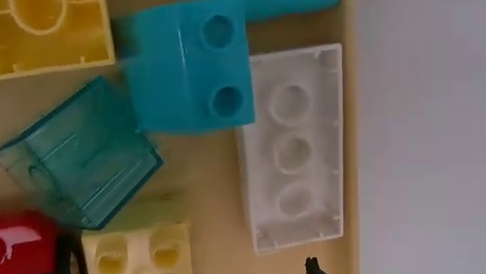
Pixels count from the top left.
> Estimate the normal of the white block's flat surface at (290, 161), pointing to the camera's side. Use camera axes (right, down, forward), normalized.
x=0.27, y=0.27, z=-0.92
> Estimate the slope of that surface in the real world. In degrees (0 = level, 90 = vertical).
3 degrees.
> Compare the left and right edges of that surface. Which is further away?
The right edge.
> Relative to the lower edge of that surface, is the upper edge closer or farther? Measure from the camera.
Closer.
